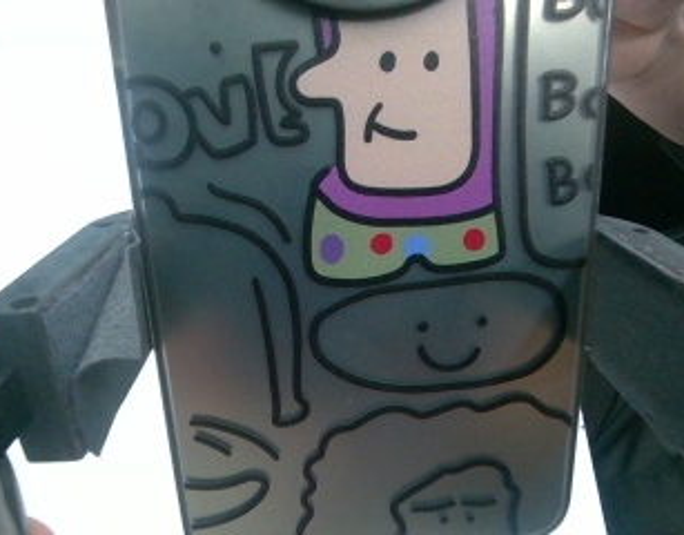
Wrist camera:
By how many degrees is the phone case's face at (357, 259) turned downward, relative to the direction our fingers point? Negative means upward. -4
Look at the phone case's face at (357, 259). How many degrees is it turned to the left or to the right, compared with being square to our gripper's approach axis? right by 5 degrees
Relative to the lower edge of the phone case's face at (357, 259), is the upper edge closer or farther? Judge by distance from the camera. closer
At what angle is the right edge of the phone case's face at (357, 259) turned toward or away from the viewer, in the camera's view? away by 7 degrees
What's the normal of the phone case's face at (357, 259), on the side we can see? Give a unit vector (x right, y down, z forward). [0.09, 0.24, -0.97]
